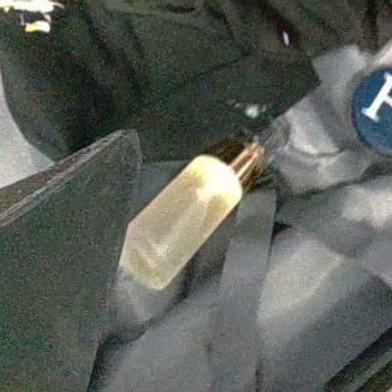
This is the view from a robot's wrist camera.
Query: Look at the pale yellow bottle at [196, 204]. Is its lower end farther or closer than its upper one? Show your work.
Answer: Ends: lower [132, 274]; upper [256, 139]
Axis, upper to lower (right, down, forward): x=-0.63, y=0.67, z=-0.39
Result: Closer
